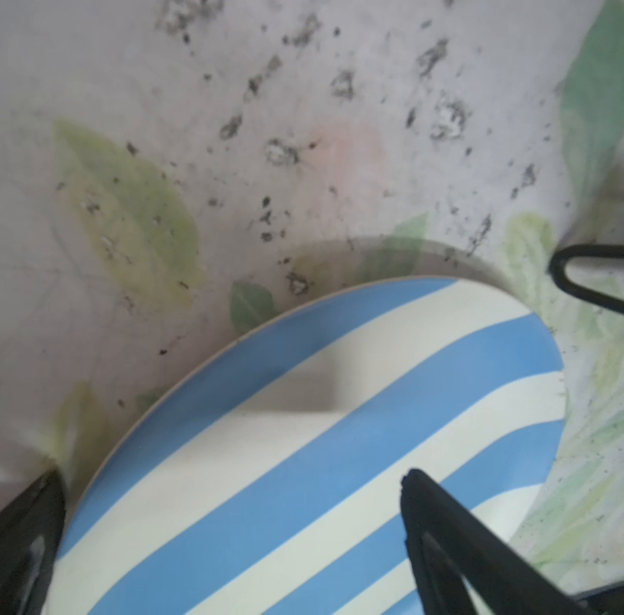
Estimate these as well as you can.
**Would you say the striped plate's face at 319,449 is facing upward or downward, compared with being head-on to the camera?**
down

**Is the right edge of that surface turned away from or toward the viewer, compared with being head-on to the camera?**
away

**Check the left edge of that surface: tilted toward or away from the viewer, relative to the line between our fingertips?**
toward

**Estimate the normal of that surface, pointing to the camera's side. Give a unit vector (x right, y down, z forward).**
[0.47, 0.41, -0.78]

